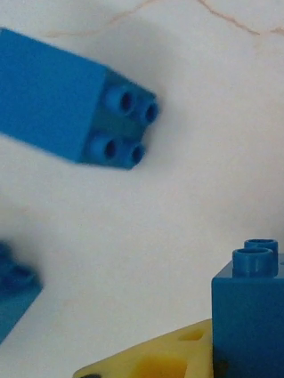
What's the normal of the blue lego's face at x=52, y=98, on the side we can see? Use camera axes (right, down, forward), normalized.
(-0.47, 0.00, -0.88)
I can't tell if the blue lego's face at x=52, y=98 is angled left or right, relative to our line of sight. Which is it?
Left
